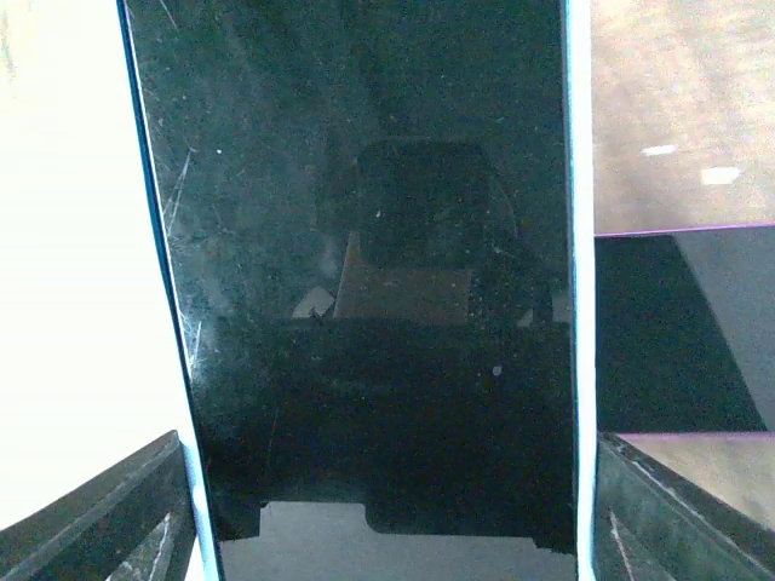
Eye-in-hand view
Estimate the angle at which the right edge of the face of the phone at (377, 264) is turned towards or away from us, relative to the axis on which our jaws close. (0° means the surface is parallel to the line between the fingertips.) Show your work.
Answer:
Normal (right, down, forward): [-0.01, 0.15, -0.99]
Line between the fingertips: [1.00, 0.00, -0.01]
Result: 0 degrees
